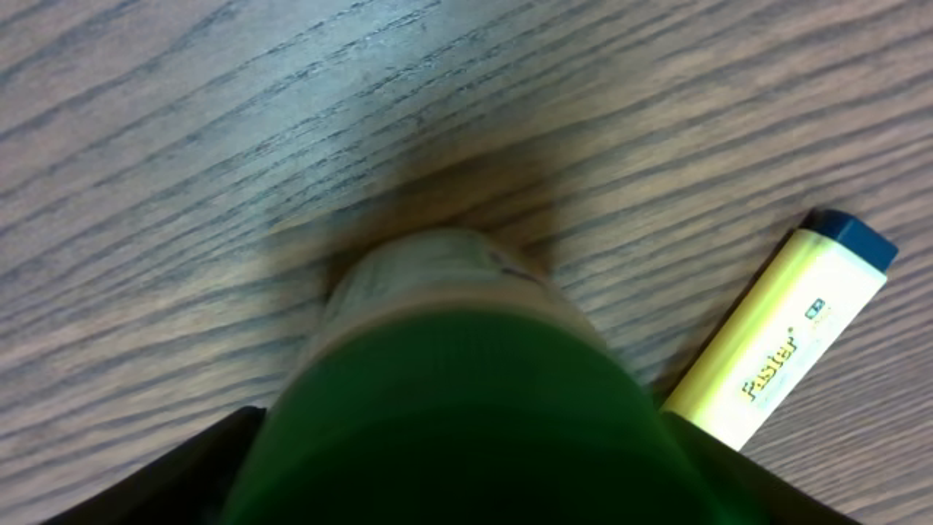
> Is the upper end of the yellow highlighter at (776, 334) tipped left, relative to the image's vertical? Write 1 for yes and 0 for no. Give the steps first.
Ends: upper (865, 221); lower (696, 436)
Result: 0
